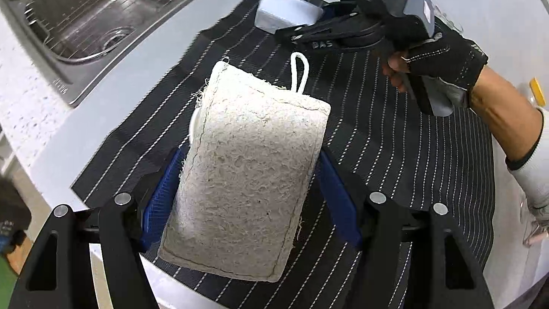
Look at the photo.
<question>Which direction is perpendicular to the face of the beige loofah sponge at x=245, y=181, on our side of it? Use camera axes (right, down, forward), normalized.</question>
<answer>(0.33, 0.00, -0.94)</answer>
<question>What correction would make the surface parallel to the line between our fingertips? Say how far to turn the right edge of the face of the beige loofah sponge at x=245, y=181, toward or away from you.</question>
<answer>Turn it 13° toward me.</answer>
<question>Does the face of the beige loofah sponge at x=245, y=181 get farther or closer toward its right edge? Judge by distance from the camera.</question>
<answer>Farther.</answer>
